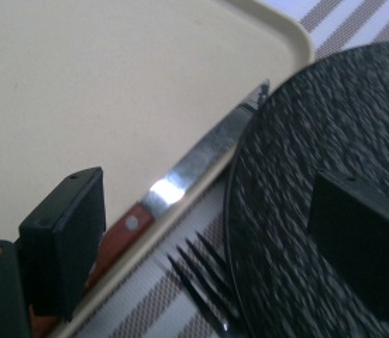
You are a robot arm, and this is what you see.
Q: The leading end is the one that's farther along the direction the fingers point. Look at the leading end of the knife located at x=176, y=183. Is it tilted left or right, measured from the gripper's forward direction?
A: right
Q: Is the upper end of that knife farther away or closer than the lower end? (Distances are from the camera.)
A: farther away
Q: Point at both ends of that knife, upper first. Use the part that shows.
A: x=272, y=85 and x=76, y=284
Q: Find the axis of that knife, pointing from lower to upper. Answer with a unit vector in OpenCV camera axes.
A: [0.67, -0.68, 0.29]
